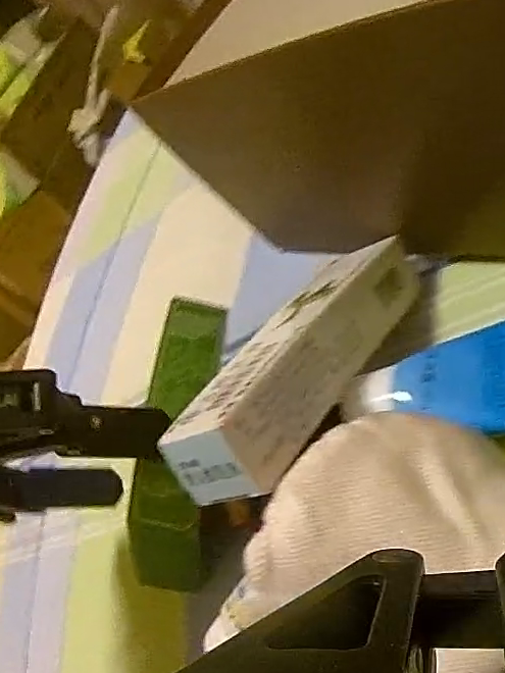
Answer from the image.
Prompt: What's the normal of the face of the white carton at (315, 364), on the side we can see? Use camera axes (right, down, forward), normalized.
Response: x=0.62, y=-0.25, z=-0.75

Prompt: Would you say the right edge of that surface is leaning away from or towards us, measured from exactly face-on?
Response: away from us

